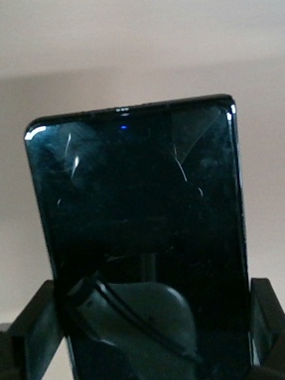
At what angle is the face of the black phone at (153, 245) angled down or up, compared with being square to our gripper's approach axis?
5 degrees down
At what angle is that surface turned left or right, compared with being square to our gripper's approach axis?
5 degrees right
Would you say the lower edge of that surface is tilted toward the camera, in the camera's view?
no
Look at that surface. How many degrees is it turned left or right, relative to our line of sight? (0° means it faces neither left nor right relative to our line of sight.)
0 degrees
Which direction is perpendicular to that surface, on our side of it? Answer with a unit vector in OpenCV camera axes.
(-0.02, 0.28, -0.96)
